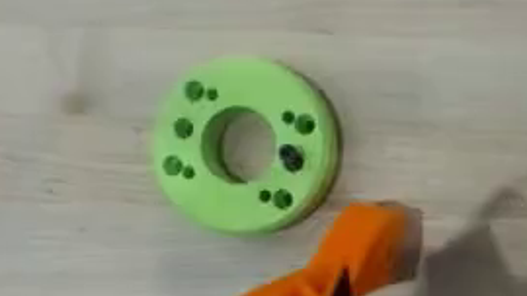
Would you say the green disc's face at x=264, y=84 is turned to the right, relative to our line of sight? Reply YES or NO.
NO
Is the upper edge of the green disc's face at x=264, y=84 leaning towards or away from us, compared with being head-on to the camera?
away
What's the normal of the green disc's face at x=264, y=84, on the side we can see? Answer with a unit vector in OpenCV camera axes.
(-0.36, -0.09, -0.93)
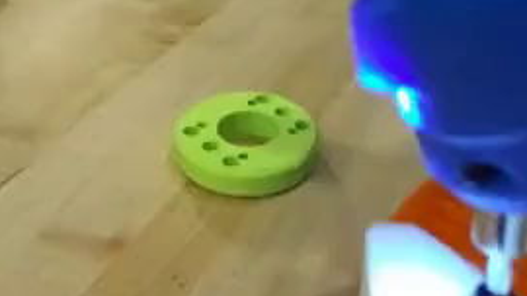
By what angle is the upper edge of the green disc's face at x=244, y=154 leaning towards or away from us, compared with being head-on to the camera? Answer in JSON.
{"direction": "away", "degrees": 51}
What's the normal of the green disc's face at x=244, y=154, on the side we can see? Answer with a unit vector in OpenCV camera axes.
(0.03, -0.79, -0.62)
